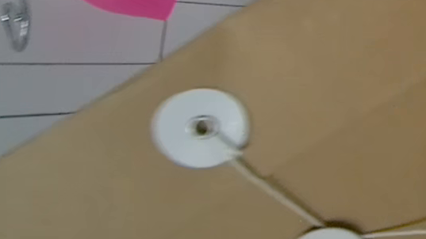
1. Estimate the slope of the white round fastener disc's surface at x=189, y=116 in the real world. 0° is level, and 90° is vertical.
51 deg
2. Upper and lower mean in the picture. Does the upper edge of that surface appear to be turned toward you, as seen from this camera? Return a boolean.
True
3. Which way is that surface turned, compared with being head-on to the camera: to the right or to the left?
To the left
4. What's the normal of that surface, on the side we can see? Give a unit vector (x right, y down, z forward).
(-0.44, 0.56, -0.70)
